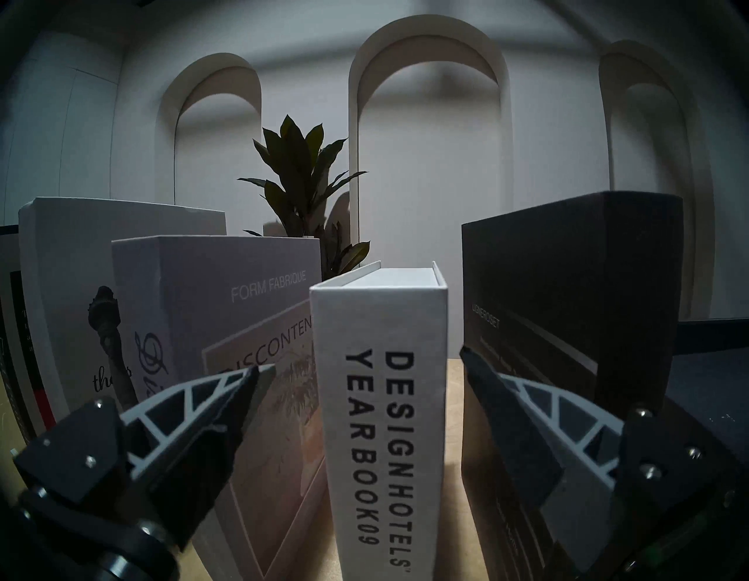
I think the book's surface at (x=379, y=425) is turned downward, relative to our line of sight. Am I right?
yes
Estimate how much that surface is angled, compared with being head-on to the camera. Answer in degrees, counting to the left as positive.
11
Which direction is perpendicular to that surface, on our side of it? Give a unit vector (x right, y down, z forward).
[-0.17, 0.17, -0.97]
